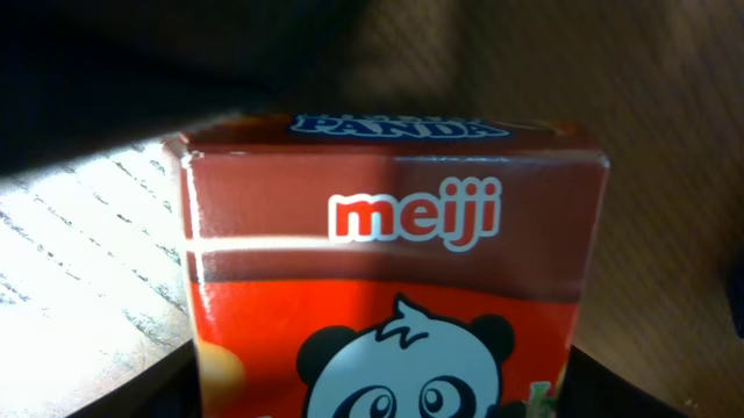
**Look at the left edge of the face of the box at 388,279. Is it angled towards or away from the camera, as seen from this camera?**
Towards

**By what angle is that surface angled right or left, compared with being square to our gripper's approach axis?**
Right by 6 degrees

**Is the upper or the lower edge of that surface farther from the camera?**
Lower

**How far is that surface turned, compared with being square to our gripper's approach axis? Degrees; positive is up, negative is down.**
11

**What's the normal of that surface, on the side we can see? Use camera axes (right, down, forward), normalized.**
[0.10, 0.23, -0.97]

